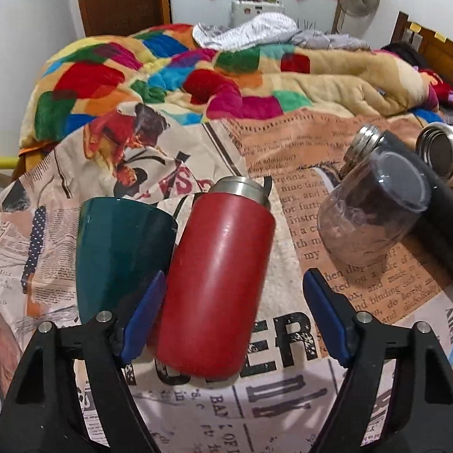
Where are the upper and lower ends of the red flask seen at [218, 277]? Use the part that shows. [246, 177] and [191, 376]
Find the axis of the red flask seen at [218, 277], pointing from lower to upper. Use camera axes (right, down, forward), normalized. (0.25, -0.88, 0.40)
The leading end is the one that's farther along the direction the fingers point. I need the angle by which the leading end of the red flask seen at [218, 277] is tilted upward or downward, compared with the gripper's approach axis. up by 47°
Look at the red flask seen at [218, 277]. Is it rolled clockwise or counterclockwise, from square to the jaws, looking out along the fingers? CW
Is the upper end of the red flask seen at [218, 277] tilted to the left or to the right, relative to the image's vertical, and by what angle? right by 15°
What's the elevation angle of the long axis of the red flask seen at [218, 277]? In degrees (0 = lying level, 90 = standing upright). 1°
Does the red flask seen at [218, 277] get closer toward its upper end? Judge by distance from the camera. no
